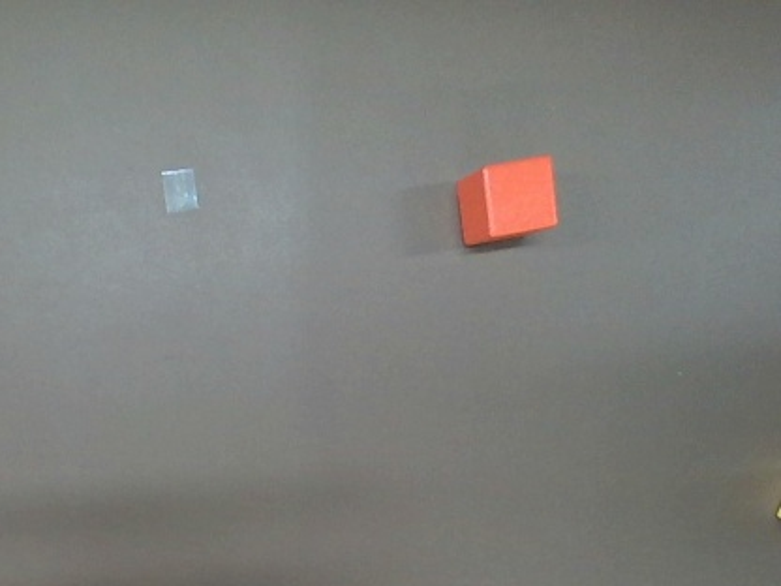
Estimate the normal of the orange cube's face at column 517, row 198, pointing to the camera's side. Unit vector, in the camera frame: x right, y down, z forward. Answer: [0.27, 0.06, -0.96]
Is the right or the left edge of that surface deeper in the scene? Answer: The right edge.
